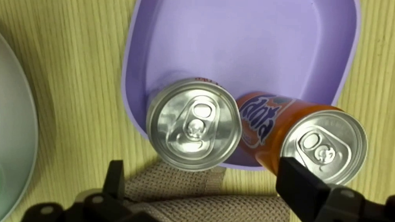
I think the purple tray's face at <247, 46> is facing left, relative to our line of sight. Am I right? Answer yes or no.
no
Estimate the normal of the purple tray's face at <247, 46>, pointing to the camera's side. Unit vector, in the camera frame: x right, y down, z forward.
(0.22, 0.14, -0.97)
